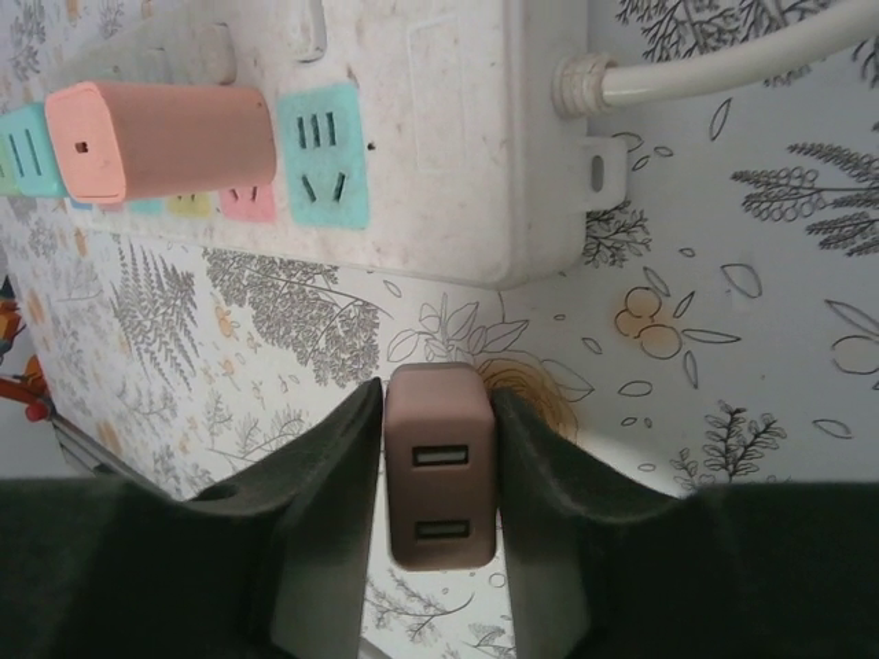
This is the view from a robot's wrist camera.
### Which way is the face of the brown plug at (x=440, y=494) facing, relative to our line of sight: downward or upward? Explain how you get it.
Normal (right, down, forward): [0.02, 0.21, -0.98]
Result: Downward

